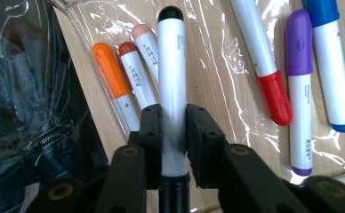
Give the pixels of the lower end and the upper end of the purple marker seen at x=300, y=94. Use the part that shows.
x=302, y=175 and x=297, y=10
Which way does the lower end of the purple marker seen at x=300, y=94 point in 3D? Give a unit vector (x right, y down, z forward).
(0.17, 0.96, 0.23)
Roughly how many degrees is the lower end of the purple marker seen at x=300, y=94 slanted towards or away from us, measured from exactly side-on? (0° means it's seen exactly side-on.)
15° away from us.
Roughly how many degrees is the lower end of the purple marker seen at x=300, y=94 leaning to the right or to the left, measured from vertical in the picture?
1° to the right.
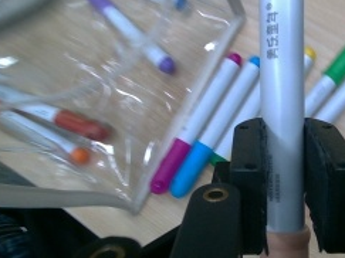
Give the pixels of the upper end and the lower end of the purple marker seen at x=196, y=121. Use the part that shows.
x=237, y=54 and x=153, y=192
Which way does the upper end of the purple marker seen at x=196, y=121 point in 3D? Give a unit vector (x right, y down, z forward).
(0.52, -0.86, 0.05)
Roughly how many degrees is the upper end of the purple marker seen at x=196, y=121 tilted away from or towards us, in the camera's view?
6° away from us.
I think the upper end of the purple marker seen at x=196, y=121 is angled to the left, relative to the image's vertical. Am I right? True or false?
False.
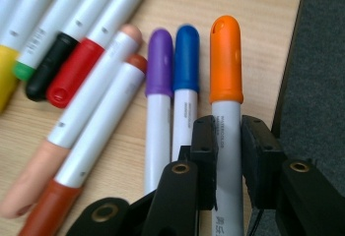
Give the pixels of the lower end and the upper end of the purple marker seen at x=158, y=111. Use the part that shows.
x=154, y=193 and x=163, y=29
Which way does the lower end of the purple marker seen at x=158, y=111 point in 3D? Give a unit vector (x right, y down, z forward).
(-0.04, 0.98, -0.17)
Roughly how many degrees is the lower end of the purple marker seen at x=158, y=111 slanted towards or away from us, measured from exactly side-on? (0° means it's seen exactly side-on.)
13° towards us.
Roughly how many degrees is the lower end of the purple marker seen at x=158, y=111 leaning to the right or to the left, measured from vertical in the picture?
3° to the left.
